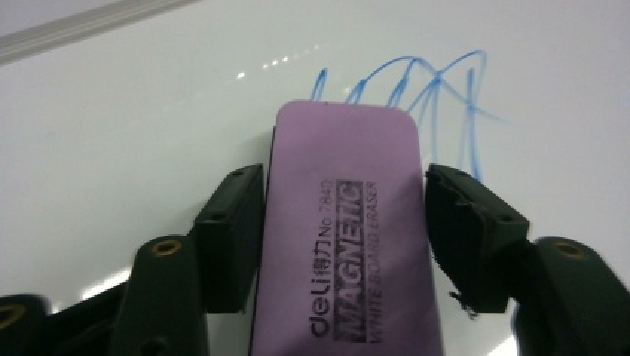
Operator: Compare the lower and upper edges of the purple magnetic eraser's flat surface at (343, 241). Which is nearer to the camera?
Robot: Lower
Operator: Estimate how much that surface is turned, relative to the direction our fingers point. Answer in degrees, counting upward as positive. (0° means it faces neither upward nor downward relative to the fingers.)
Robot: 44
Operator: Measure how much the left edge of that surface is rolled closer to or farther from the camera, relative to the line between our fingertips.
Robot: Closer by 2 deg
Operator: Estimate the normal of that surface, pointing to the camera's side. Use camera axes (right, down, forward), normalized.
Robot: x=0.04, y=-0.45, z=-0.89
